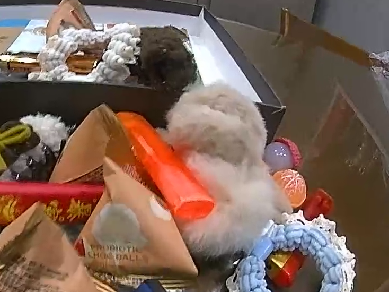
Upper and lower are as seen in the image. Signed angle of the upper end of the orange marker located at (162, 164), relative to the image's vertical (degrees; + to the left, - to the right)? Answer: 34
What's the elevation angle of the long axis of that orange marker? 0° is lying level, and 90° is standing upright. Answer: 9°
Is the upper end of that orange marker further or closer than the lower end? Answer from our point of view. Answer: Further
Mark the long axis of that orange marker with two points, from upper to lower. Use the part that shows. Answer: (123, 108) and (199, 221)
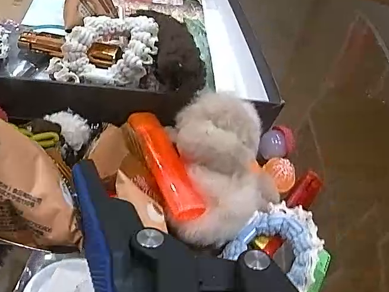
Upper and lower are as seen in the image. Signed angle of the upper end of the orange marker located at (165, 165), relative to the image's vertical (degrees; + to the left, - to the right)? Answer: 26
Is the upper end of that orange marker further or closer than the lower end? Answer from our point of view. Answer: Further
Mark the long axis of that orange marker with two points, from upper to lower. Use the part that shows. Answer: (138, 110) and (191, 220)
